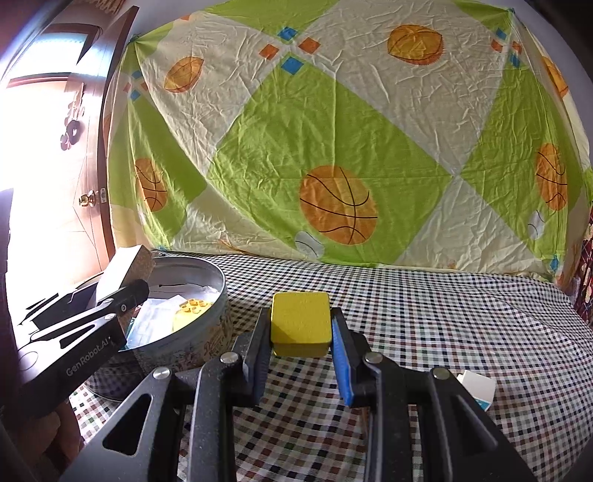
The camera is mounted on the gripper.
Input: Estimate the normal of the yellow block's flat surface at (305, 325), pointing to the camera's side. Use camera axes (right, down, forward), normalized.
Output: [0.02, -0.70, -0.71]
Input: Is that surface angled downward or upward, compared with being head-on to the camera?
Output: up
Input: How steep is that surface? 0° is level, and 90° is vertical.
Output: 30°
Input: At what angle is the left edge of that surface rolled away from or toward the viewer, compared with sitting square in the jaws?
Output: 1° toward
